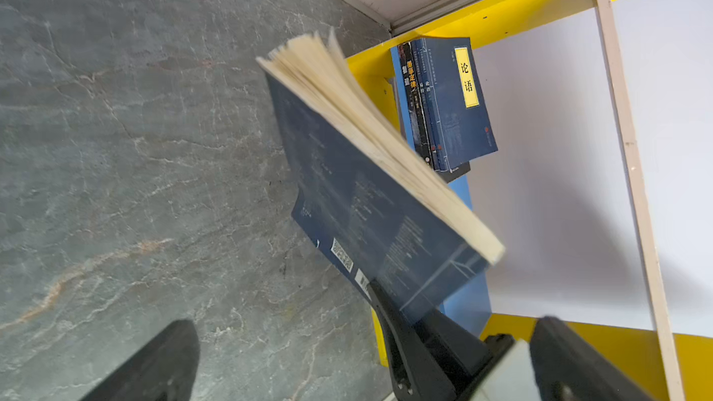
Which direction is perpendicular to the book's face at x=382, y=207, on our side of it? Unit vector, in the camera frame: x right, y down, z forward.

[-0.70, 0.62, -0.36]

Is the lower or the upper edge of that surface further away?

Lower.

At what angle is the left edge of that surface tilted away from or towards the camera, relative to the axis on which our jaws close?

Away by 45 deg.

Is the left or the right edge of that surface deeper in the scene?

Left.

